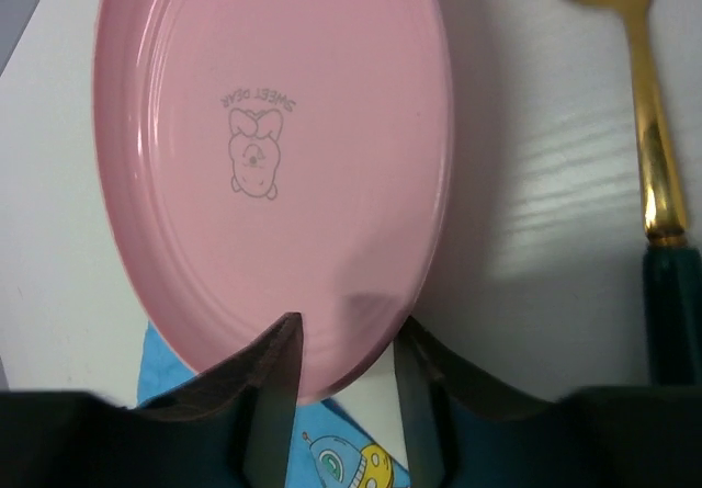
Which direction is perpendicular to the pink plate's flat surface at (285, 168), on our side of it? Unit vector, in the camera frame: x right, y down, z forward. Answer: x=-0.60, y=0.08, z=-0.80
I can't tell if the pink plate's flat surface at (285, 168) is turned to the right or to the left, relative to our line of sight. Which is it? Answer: Left
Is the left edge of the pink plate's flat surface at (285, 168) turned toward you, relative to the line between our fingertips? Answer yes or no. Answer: No
